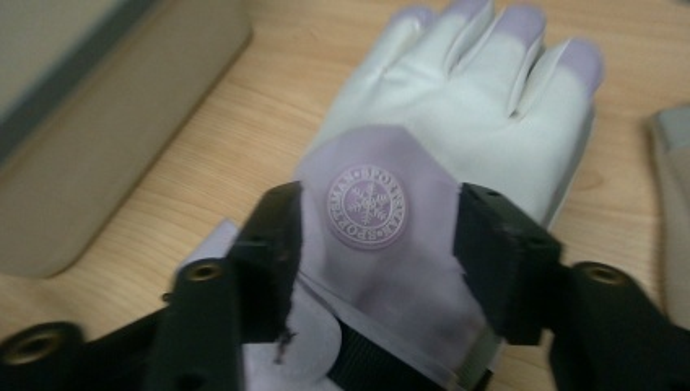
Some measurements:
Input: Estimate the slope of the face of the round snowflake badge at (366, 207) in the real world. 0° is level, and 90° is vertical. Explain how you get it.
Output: Normal (right, down, forward): x=-0.11, y=-0.23, z=-0.97
Up: x=-0.20, y=-0.45, z=-0.87
Result: 15°
